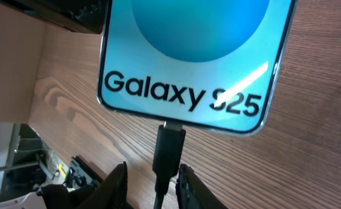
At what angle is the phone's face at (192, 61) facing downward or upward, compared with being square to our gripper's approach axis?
Upward by 16 deg.

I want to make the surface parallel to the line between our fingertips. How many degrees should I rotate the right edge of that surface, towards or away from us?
Turn it away from us by 8 deg.

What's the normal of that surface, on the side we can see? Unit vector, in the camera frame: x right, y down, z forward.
[-0.06, 0.15, -0.99]

